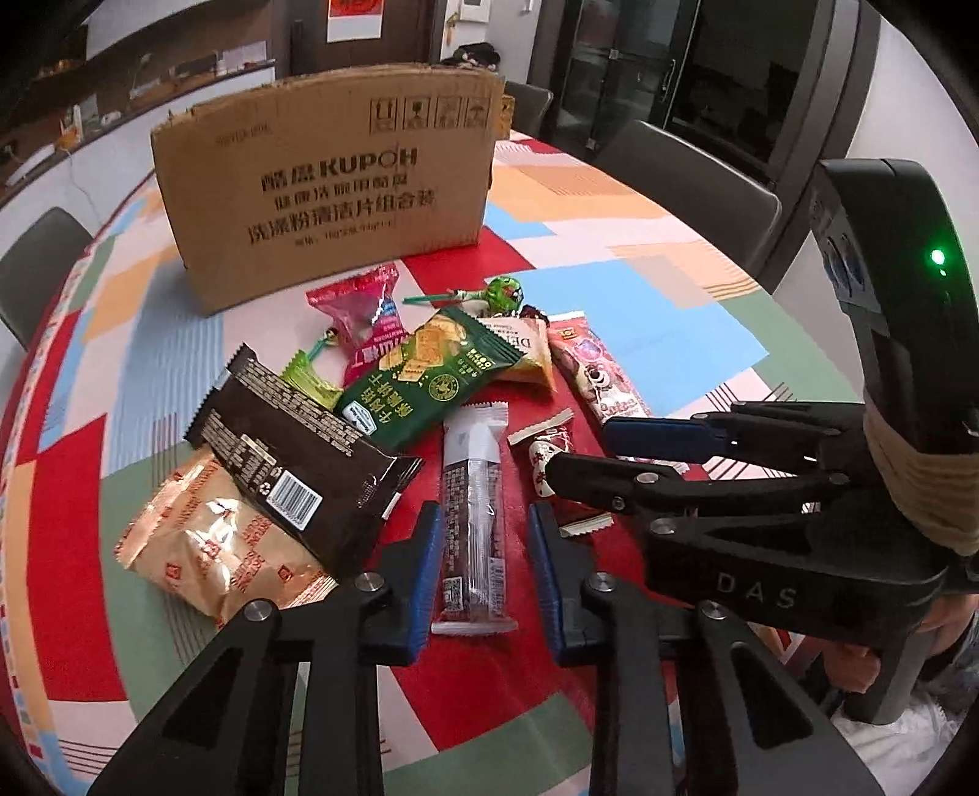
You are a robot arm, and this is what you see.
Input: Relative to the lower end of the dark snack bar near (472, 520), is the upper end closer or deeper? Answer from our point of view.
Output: deeper
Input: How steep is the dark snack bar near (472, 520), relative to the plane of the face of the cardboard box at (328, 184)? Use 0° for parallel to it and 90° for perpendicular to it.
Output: 64°
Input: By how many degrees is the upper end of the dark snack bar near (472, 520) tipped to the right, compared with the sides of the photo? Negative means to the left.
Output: 0
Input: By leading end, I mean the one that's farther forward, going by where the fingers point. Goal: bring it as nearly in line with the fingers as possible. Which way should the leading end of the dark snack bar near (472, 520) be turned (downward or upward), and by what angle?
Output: turn it downward by 39°
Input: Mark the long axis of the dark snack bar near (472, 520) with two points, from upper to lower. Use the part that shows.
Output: (472, 401) and (472, 637)
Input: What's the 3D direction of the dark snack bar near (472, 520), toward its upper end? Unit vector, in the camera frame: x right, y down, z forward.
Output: x=-0.02, y=-0.78, z=0.63
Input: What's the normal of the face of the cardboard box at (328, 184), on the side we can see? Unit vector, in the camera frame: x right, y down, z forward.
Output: x=0.45, y=0.76, z=-0.47
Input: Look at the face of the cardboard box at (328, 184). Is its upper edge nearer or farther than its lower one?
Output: nearer
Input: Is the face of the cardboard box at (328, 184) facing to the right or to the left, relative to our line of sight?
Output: to the right
